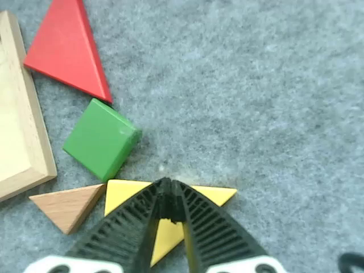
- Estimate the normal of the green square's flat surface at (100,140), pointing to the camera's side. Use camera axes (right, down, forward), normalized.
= [-0.29, -0.13, -0.95]
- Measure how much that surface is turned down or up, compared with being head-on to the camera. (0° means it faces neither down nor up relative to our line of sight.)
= 8° up.
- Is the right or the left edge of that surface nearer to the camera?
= The right edge.
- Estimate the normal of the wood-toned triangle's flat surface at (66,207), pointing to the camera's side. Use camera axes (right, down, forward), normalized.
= [-0.24, -0.07, -0.97]
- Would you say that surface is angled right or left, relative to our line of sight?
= Left.
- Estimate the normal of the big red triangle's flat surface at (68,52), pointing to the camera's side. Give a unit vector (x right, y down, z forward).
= [-0.26, -0.15, -0.95]
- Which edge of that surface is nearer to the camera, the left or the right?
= The right edge.
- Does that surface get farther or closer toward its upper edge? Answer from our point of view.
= Farther.
